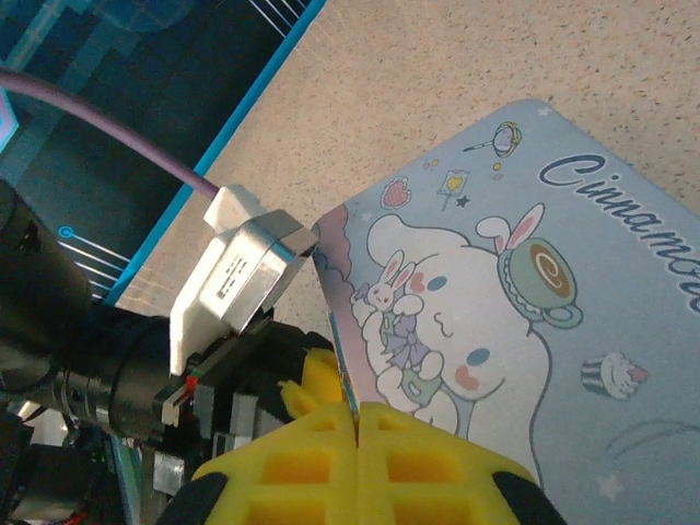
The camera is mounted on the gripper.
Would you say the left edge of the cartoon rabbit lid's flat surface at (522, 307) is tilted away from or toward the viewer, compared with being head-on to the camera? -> Away from the viewer.
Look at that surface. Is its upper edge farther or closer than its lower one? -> Farther.
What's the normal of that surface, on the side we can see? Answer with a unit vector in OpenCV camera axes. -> [-0.53, -0.50, -0.69]
